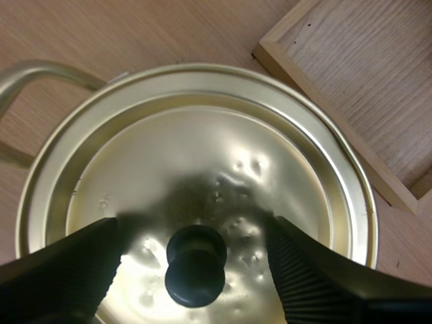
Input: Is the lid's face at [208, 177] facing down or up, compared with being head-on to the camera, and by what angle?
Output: Down by 7 degrees
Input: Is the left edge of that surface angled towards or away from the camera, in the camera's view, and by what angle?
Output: Away by 2 degrees
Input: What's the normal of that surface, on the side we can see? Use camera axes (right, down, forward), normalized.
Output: x=0.00, y=0.06, z=-1.00
